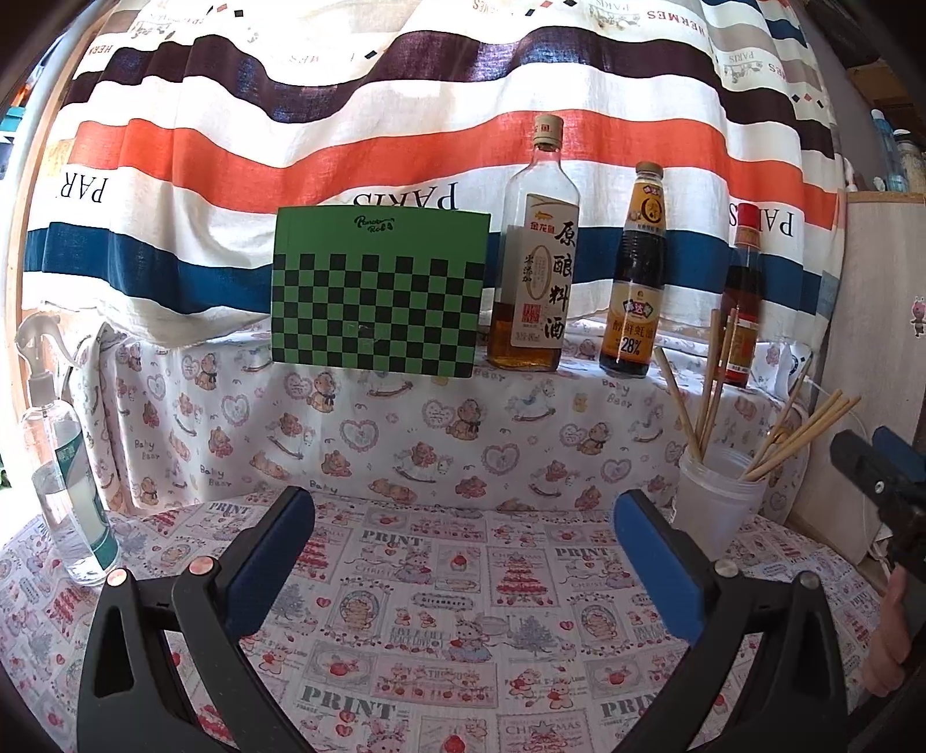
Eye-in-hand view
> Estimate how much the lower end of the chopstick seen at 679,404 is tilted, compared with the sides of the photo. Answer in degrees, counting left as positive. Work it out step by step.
Ends: lower 699,463; upper 656,347
Result: -20
